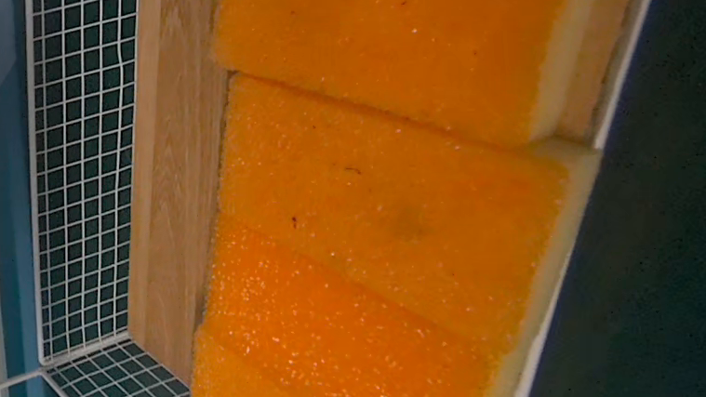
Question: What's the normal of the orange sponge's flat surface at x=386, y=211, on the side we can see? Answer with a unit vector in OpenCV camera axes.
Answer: [-0.55, 0.29, -0.78]

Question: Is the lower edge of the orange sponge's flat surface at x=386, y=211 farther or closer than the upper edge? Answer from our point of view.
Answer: farther

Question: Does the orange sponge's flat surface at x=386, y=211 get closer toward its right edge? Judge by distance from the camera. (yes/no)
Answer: yes

